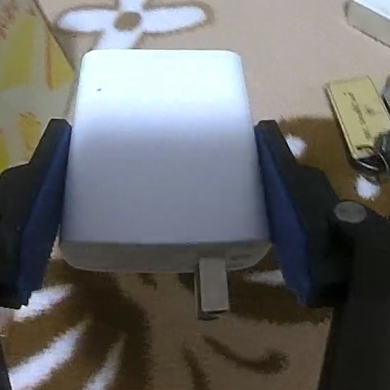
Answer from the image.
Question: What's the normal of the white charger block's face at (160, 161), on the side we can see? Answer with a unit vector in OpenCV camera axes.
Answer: (0.05, -0.36, -0.93)

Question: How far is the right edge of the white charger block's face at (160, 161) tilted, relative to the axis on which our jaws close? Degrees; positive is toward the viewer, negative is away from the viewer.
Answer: 1

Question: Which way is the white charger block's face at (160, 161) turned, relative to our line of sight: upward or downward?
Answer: up

